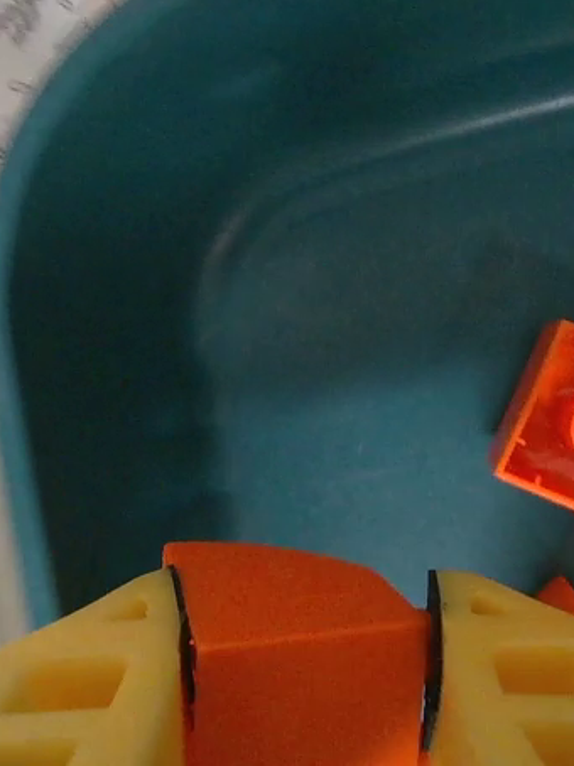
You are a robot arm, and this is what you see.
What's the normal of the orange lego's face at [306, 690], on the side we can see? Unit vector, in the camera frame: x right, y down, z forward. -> [0.24, 0.17, -0.95]
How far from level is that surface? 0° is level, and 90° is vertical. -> 27 deg
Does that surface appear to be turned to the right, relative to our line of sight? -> yes
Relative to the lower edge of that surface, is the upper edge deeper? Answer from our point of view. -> no
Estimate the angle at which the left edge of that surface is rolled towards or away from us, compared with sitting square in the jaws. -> towards by 15 deg
